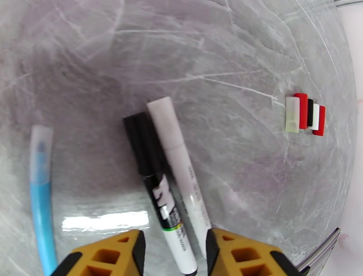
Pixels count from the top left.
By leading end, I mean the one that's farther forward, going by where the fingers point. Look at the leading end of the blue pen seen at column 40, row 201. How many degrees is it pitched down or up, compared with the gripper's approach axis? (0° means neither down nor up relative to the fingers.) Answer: 65 degrees up
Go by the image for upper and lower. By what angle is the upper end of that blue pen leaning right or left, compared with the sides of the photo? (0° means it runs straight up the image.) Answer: 4 degrees left
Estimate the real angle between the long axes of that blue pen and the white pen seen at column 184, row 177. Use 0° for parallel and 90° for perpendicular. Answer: 30 degrees
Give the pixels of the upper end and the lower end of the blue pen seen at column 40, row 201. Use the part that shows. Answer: column 44, row 125 and column 53, row 275
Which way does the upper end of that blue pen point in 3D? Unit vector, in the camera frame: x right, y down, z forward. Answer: [0.18, -0.98, 0.00]
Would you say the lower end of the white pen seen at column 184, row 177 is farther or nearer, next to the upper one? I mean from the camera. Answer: Farther
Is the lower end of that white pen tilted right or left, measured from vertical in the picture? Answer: Right
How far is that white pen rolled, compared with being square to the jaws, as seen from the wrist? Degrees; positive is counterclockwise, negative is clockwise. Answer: 18
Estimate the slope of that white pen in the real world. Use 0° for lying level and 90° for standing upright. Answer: 1 degree
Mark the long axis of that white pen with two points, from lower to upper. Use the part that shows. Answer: column 210, row 254 and column 159, row 99
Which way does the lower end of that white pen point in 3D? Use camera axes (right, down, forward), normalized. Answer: [0.29, 0.94, 0.20]
